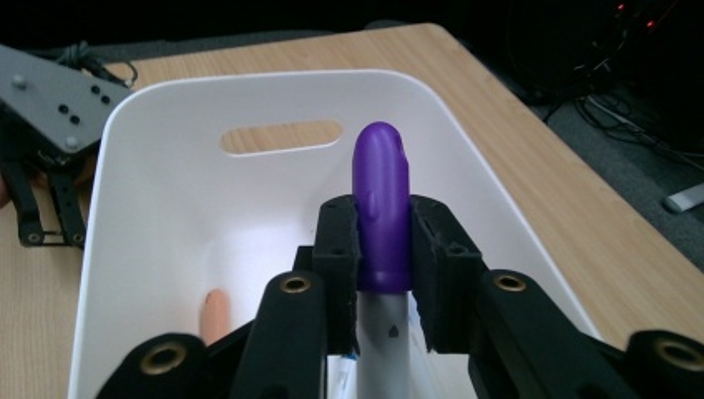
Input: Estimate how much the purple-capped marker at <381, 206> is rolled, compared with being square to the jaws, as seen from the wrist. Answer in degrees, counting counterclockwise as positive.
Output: 3
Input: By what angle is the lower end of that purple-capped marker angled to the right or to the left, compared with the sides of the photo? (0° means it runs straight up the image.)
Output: Right by 4 degrees
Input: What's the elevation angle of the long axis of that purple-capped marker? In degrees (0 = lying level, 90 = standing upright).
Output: 12 degrees
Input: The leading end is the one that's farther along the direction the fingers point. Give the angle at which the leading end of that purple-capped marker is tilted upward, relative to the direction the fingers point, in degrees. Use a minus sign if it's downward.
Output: 49
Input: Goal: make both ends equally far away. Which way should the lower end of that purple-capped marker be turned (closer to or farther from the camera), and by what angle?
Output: Turn it farther from the camera by 23 degrees
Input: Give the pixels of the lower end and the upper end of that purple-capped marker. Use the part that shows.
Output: <387, 292> and <375, 122>
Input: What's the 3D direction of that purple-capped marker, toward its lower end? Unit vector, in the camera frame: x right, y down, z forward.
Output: (0.03, 0.92, -0.40)
